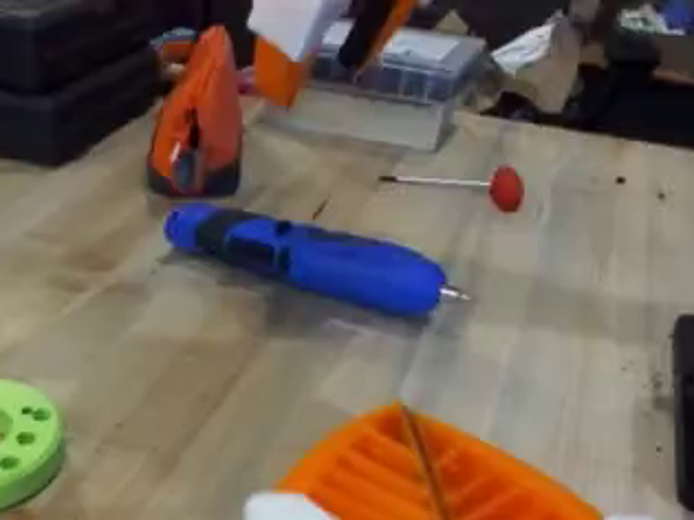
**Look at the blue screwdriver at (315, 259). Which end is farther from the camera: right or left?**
Left.

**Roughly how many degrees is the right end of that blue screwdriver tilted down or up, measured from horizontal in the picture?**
Down by 15 deg.

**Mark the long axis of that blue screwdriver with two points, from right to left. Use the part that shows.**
(467, 300) and (167, 218)

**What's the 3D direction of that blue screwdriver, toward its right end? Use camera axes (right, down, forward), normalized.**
x=0.92, y=0.26, z=-0.28

